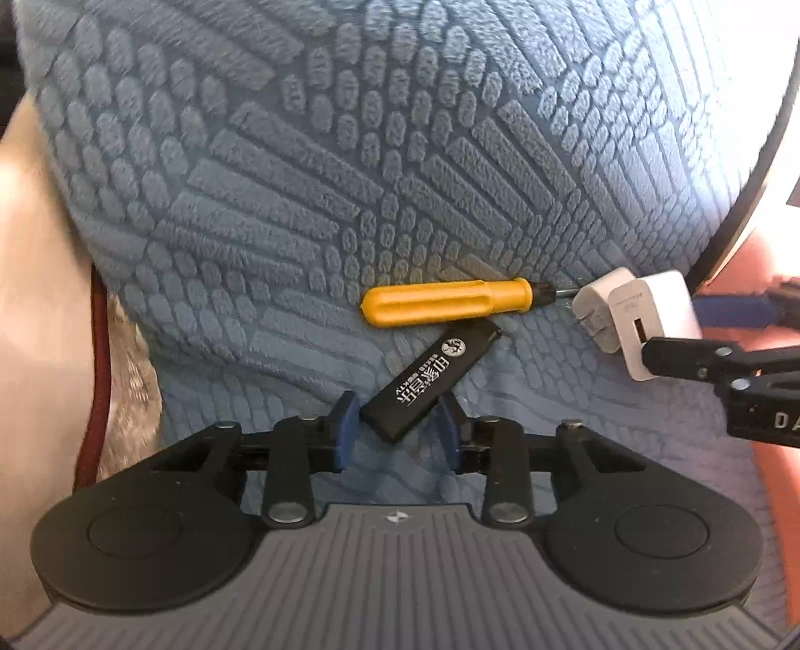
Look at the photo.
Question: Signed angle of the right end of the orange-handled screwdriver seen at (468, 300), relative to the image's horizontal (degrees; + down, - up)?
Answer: -6

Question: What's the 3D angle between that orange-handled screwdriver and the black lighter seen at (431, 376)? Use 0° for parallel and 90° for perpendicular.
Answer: 31°.

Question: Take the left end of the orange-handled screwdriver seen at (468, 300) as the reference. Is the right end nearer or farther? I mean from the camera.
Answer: Farther.

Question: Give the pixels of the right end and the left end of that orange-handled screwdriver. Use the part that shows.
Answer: (576, 289) and (360, 311)

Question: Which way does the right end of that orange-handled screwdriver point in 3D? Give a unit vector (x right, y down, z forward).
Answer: x=0.93, y=-0.11, z=0.34

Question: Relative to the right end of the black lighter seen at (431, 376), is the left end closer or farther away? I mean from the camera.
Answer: Closer.

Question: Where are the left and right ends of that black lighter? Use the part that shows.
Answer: (372, 432) and (488, 317)

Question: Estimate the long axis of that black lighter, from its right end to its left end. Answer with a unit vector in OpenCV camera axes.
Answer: x=-0.68, y=0.57, z=-0.47

